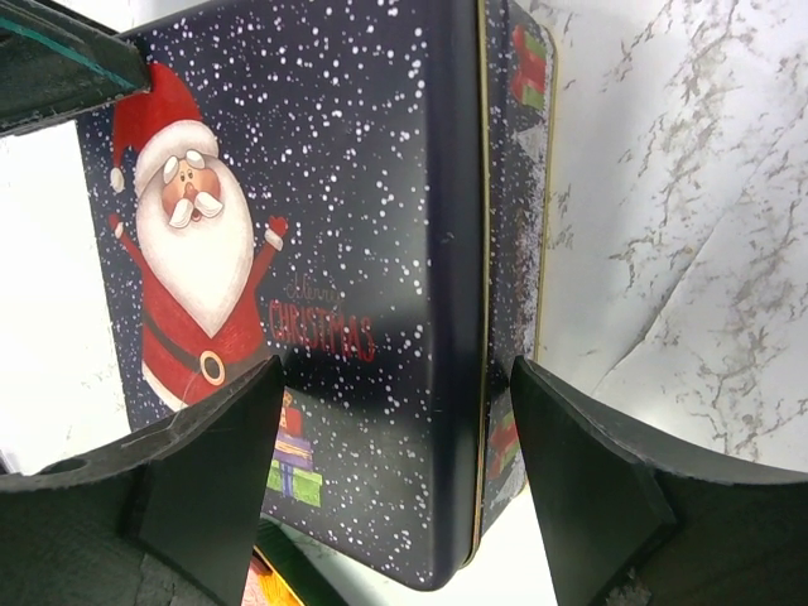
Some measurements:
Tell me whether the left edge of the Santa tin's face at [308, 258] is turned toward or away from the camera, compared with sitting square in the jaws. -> away from the camera
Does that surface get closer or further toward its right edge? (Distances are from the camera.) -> closer
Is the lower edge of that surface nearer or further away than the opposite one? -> further away
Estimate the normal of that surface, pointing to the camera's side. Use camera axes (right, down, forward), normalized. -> [-0.53, 0.21, -0.82]
